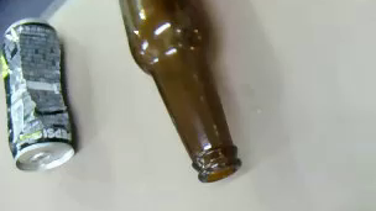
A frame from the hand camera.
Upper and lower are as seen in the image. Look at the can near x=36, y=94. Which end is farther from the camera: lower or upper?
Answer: The upper end
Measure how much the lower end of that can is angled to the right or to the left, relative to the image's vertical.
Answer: 4 degrees to the right
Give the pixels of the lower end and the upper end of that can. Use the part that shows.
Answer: x=44, y=169 and x=35, y=19
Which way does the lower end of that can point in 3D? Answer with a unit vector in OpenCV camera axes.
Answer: [0.22, 0.90, -0.38]
